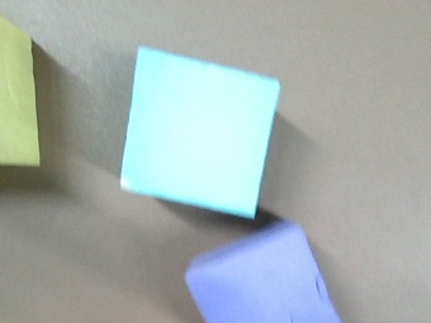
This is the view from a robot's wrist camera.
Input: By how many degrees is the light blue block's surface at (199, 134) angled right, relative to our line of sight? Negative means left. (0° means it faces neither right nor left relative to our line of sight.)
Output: -3
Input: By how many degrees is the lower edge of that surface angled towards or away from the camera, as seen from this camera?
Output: Towards by 6 deg.
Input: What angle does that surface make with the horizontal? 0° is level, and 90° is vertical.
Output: 0 deg.
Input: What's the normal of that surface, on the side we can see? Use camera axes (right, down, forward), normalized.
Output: [-0.03, -0.05, -1.00]
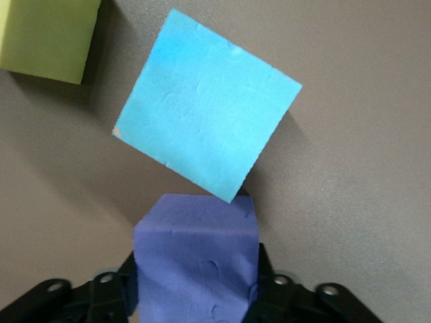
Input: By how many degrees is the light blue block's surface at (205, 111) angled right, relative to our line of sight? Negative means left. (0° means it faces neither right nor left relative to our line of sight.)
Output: -8
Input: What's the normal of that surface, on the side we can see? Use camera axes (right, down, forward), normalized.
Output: [-0.09, 0.16, -0.98]
